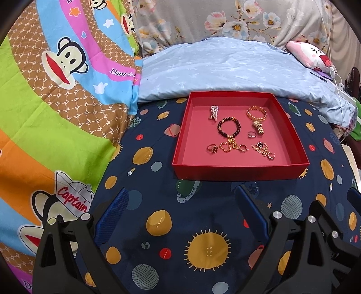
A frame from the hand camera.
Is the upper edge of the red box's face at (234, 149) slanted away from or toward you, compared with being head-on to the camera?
Away

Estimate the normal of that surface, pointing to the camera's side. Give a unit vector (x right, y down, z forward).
(-0.18, -0.64, -0.75)

